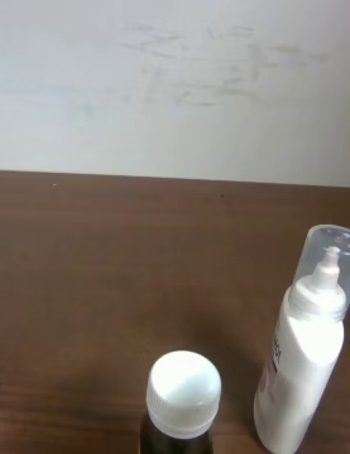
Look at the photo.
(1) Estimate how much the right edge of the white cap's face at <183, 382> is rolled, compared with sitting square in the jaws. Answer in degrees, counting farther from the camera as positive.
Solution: 5
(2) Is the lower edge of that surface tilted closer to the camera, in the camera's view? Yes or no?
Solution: yes
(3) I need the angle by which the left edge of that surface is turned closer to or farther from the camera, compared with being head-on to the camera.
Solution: closer to the camera by 10°
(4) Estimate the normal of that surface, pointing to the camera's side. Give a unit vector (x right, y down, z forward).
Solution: x=0.11, y=-0.84, z=-0.53
